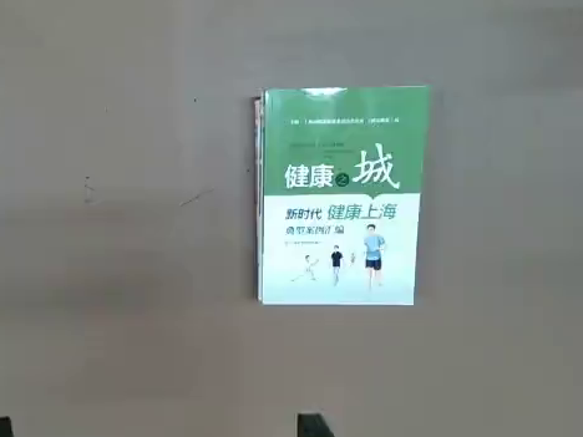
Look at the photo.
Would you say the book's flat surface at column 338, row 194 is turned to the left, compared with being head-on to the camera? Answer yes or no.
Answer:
no
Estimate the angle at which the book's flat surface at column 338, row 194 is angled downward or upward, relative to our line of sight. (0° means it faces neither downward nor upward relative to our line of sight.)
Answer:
6 degrees down
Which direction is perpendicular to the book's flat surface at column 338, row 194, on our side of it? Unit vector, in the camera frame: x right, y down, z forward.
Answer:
[0.17, 0.15, -0.97]
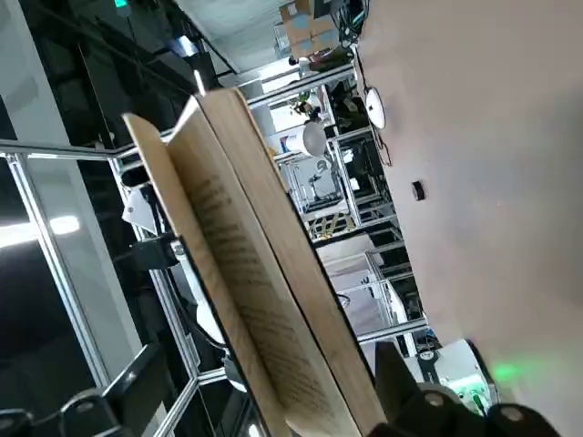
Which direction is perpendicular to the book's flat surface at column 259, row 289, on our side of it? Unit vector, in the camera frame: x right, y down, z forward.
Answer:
[-0.72, 0.35, -0.60]
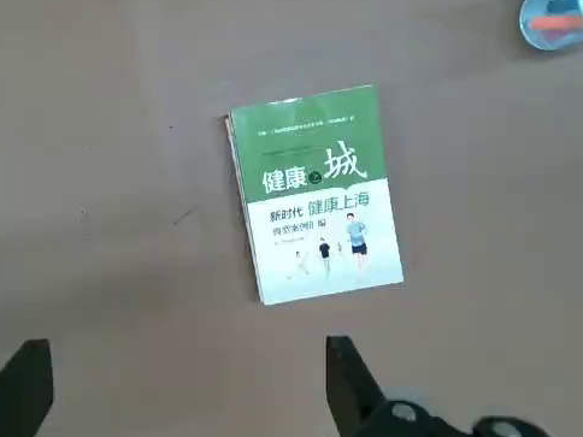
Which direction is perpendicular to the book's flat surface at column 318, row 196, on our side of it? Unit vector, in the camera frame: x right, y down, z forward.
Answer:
[0.18, 0.15, -0.97]
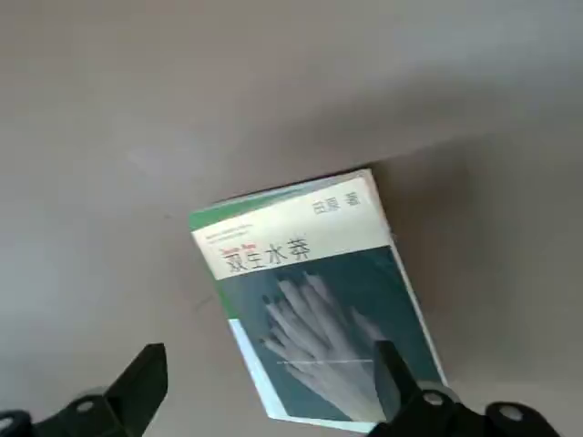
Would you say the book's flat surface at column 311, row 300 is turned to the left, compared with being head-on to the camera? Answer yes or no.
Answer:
yes
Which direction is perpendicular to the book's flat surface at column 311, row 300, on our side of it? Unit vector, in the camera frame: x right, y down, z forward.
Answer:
[-0.44, 0.38, -0.81]
